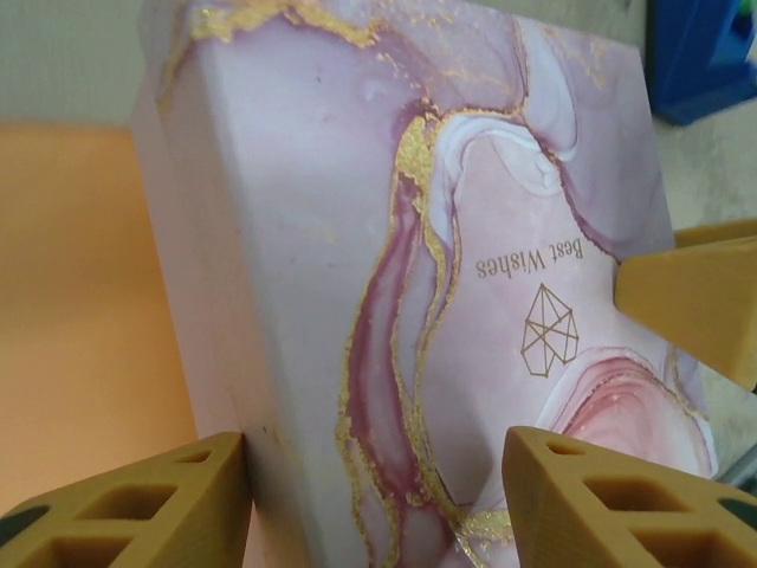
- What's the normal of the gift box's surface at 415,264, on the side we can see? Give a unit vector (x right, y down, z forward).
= (0.59, -0.09, -0.80)
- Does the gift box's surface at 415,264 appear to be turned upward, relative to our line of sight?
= Yes
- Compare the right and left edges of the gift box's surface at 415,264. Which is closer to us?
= The left edge
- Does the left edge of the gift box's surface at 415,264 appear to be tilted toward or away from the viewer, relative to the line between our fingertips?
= Toward the viewer
